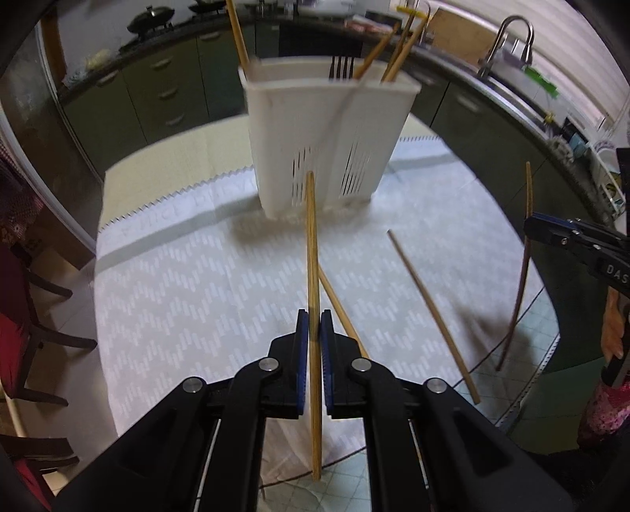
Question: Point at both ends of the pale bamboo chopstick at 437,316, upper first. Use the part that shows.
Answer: 386,231 and 477,404

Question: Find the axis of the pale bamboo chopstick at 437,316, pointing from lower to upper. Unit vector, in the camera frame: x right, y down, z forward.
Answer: x=-0.41, y=-0.82, z=0.39

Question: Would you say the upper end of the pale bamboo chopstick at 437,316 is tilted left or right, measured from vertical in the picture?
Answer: Left.

